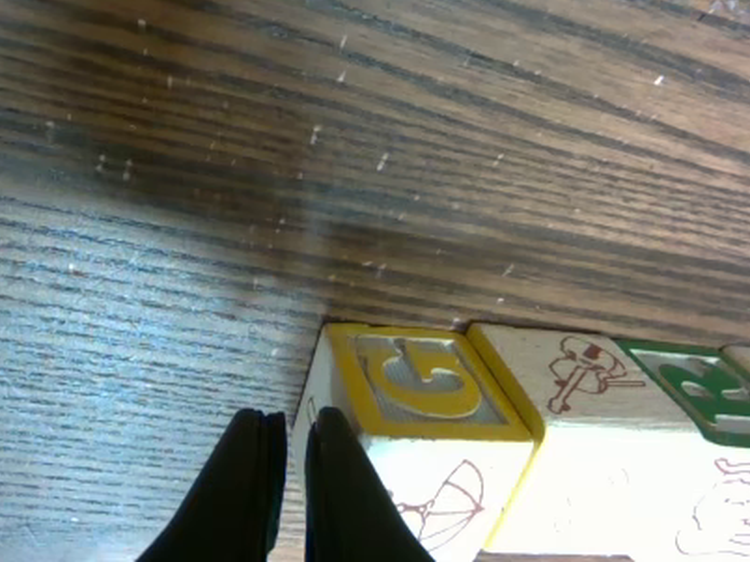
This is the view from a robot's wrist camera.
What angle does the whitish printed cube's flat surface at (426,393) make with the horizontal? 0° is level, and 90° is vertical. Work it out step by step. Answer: Normal (right, down, forward): [0.24, -0.84, -0.48]
Up: [0.25, 0.52, -0.82]
Result: 89°
